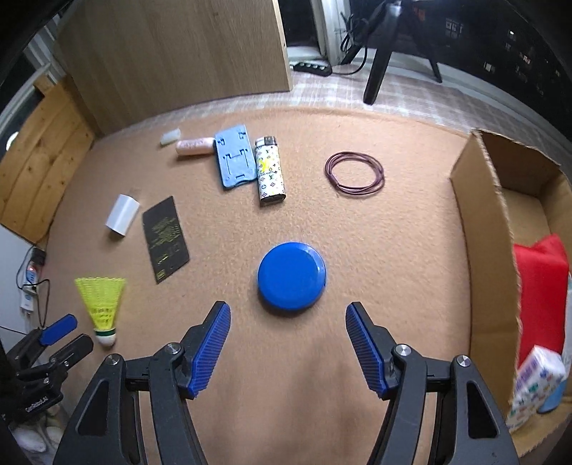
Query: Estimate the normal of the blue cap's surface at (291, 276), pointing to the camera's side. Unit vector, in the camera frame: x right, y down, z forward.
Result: (-0.21, -0.38, -0.90)
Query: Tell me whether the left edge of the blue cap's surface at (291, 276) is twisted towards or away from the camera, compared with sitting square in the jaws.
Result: away from the camera
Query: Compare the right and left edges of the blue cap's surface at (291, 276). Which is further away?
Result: the left edge
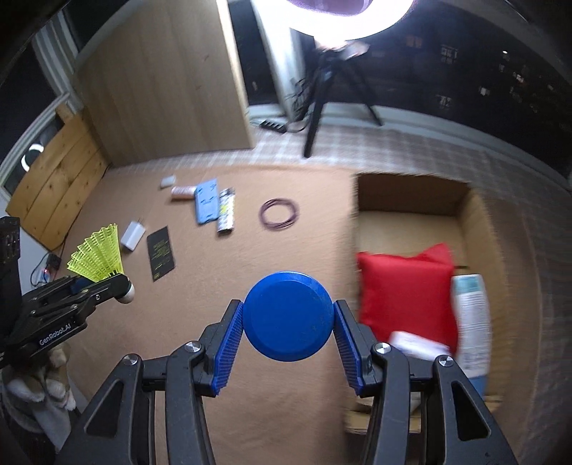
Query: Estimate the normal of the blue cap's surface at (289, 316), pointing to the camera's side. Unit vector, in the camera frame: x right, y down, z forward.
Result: (-0.11, -0.26, -0.96)
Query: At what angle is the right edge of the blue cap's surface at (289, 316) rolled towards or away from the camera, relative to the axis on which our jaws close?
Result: towards the camera by 6°
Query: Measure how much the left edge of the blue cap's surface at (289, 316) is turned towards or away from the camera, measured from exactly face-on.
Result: away from the camera by 6°
